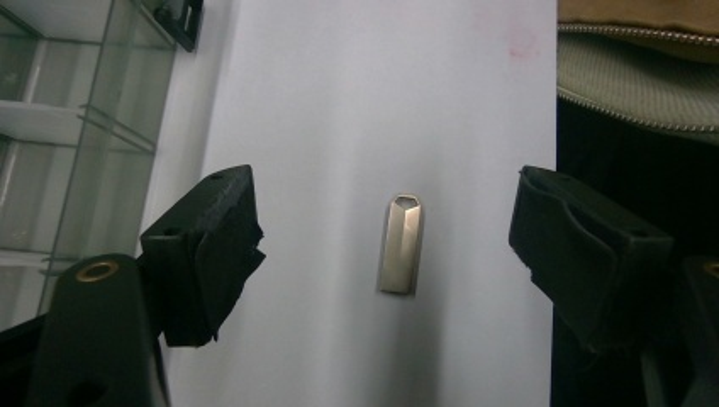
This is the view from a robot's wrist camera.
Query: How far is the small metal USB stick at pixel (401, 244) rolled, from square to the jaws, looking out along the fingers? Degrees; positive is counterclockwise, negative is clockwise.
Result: -9
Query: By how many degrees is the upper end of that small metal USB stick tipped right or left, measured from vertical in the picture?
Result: 7° right
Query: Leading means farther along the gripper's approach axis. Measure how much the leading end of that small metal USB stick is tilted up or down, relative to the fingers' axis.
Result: 63° up
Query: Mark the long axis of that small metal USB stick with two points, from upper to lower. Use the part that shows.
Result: (407, 195) and (394, 294)
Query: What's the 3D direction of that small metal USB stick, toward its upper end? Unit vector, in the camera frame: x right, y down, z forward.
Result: (0.14, -0.98, 0.17)
